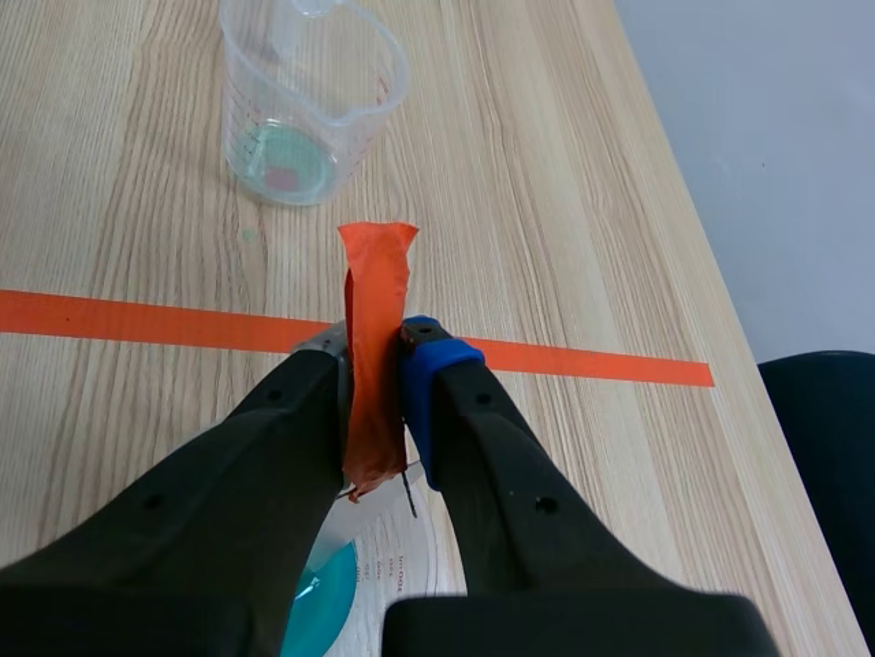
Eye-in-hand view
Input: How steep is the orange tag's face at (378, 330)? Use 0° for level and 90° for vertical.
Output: 38 deg.
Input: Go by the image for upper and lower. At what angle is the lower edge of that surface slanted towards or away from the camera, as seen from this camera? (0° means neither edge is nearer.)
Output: 7 deg away from the camera.
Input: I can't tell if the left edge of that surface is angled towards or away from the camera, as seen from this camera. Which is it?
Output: Towards the camera.
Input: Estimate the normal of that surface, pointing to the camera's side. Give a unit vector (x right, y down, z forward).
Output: x=0.77, y=0.09, z=-0.63
